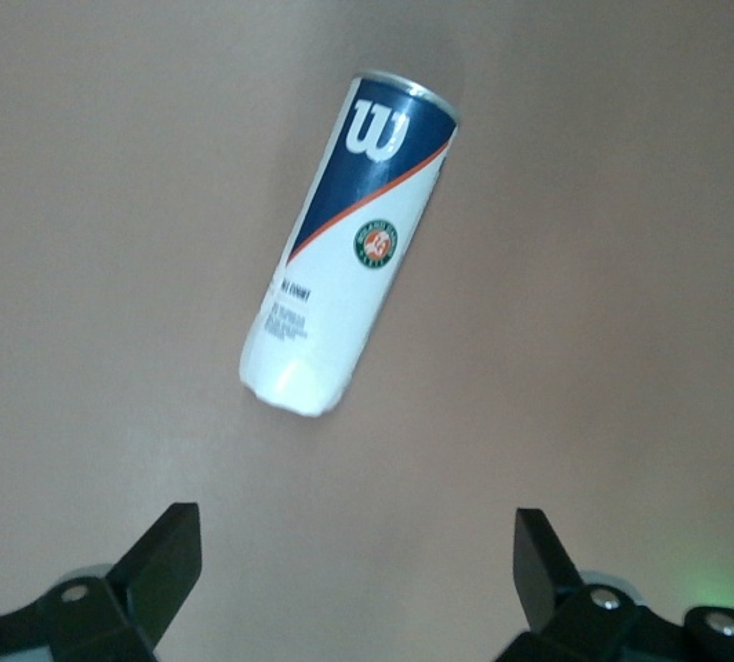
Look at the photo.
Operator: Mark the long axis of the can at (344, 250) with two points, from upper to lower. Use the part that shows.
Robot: (410, 80) and (284, 409)
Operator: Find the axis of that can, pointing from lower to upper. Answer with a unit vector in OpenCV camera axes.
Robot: (0.36, -0.92, -0.13)
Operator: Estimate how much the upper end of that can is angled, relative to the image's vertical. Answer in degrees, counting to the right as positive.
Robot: 21
